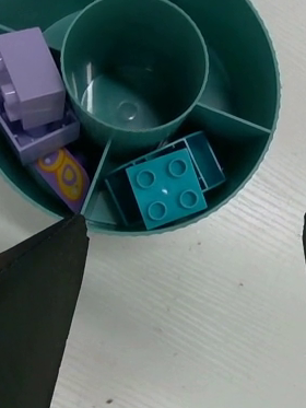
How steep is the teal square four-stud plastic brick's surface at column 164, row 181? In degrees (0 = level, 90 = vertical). 5°.
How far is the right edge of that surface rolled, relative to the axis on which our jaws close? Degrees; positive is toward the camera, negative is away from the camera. -9
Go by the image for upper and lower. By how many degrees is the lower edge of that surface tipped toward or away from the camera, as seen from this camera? 4° toward.
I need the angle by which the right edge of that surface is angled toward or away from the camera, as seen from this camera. 2° away.
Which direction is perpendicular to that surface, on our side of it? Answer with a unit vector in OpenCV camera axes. [0.01, -0.01, -1.00]
